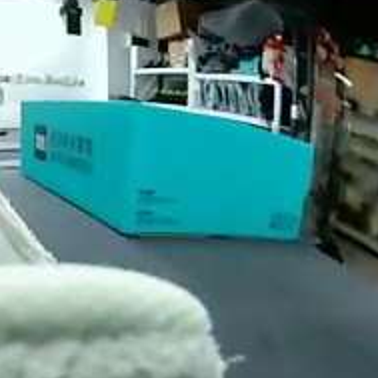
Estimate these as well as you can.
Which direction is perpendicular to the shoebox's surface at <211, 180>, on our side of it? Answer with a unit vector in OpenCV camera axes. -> [0.60, 0.23, -0.76]
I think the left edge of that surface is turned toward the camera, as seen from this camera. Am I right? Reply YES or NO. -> YES
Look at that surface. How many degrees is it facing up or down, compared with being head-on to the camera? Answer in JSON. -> {"direction": "down", "degrees": 16}
